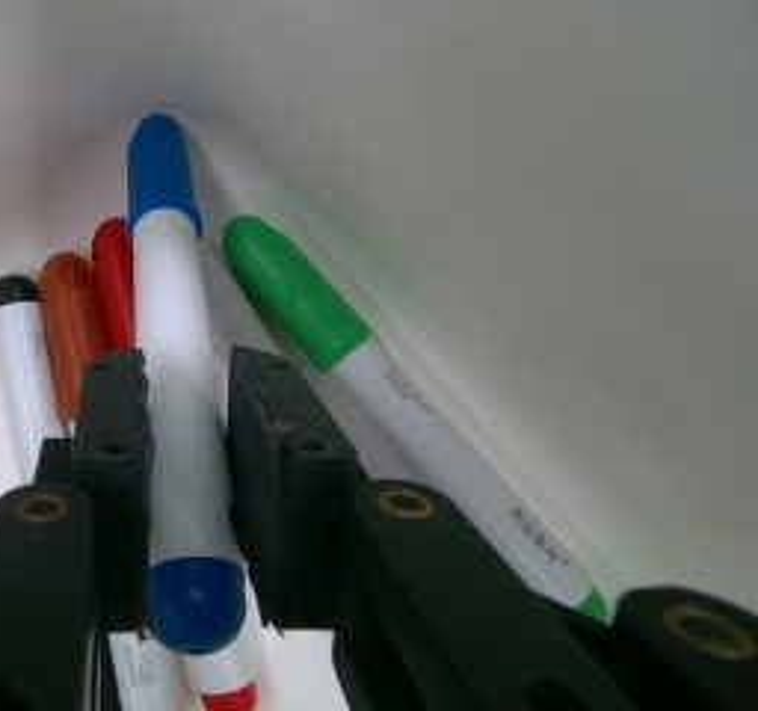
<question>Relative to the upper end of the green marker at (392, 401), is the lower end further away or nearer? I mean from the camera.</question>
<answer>further away</answer>
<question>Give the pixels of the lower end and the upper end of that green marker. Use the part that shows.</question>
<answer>(598, 622) and (228, 224)</answer>
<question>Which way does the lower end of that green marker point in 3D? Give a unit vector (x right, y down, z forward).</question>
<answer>(0.66, 0.75, 0.11)</answer>
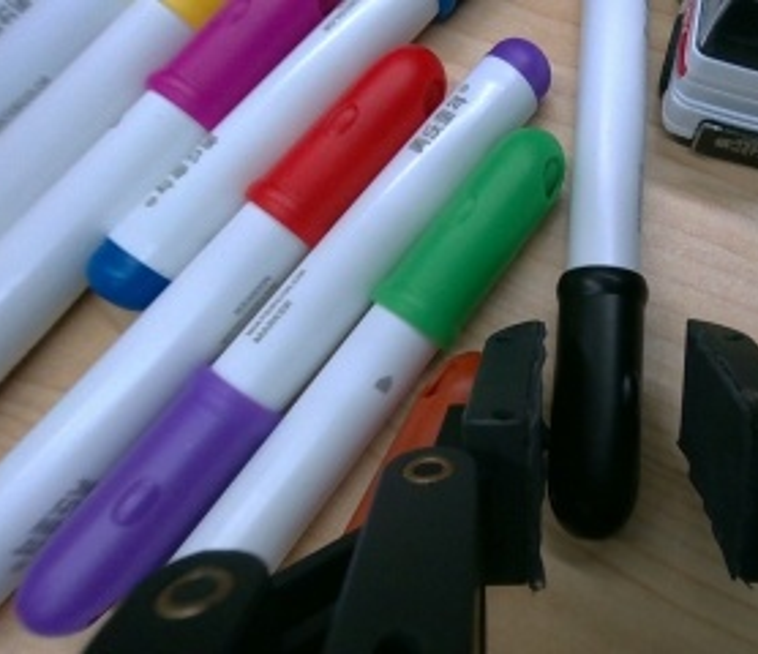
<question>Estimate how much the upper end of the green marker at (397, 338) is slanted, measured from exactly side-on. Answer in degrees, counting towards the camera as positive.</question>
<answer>-2</answer>
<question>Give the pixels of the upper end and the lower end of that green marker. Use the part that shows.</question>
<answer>(552, 136) and (217, 572)</answer>
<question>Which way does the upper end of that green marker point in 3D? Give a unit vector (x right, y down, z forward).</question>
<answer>(0.60, -0.80, 0.03)</answer>
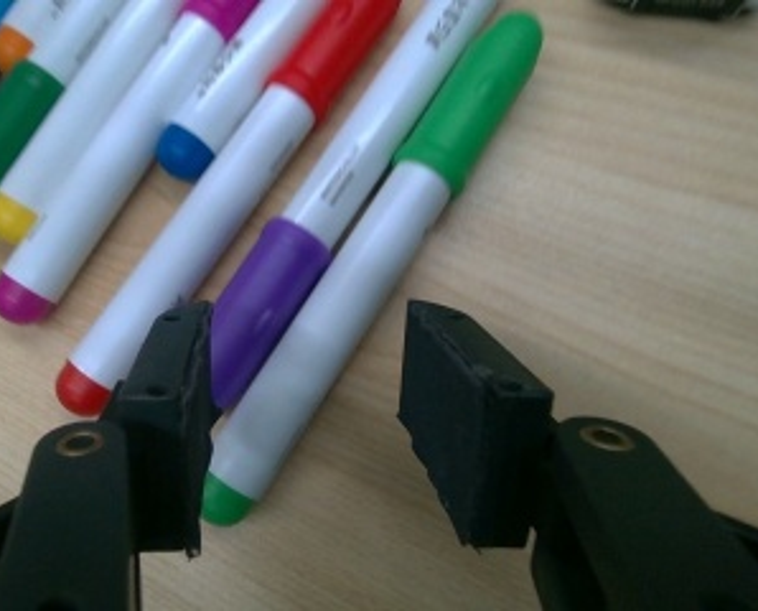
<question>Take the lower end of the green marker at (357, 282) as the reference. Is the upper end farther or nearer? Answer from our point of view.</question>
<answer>farther</answer>
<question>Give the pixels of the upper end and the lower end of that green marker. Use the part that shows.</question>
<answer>(531, 15) and (203, 517)</answer>
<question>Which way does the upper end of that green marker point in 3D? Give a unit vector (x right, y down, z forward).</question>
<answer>(0.52, -0.83, 0.22)</answer>
